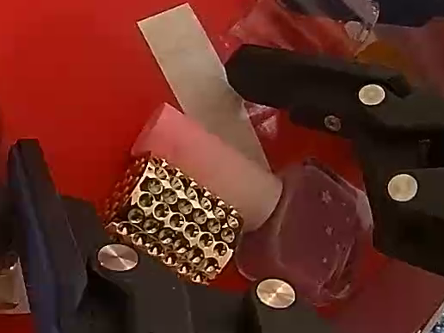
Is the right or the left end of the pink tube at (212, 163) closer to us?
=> Left
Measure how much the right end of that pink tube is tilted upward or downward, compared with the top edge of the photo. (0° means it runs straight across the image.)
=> Down by 35°
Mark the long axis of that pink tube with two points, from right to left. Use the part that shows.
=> (275, 209) and (148, 118)
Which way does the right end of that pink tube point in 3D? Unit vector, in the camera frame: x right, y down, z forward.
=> (0.78, 0.55, 0.29)
